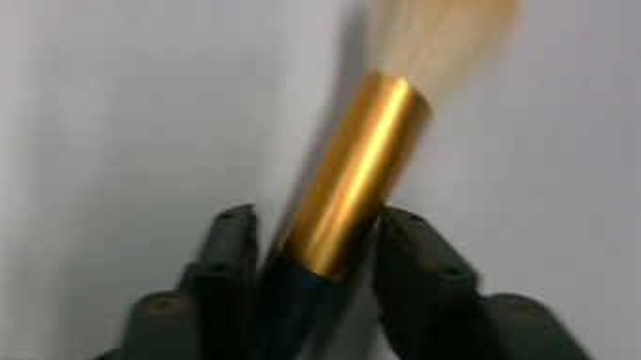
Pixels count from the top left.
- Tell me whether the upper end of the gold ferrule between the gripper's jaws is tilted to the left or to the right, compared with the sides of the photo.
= Right
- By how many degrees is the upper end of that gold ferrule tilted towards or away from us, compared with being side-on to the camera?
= 9 degrees away
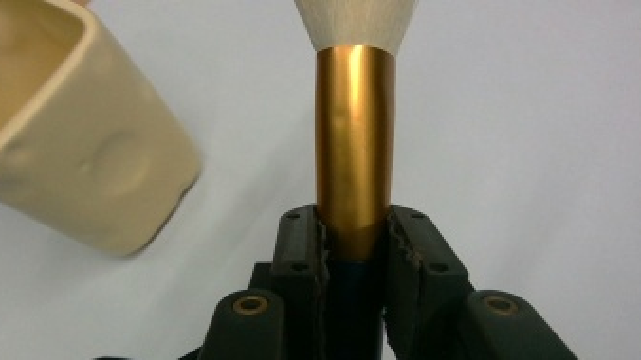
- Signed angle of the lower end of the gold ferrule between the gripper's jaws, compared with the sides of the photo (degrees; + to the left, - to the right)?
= 0
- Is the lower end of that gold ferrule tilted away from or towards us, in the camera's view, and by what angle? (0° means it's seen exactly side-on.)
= 6 degrees away
